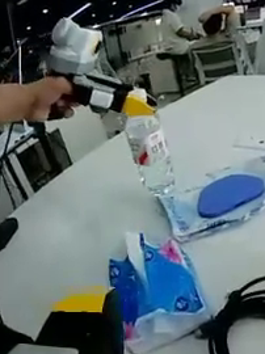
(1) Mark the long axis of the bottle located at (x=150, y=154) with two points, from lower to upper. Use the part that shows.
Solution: (x=165, y=193) and (x=137, y=114)
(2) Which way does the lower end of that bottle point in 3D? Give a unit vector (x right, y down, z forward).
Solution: [0.36, 0.82, 0.44]
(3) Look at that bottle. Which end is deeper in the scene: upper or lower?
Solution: Lower.
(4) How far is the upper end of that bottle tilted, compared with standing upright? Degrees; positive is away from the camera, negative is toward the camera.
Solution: 0
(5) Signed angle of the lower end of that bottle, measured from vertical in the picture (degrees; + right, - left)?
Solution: 19
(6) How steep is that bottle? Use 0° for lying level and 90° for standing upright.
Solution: 90 degrees.
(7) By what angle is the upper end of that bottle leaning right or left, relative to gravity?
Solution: 0 degrees.
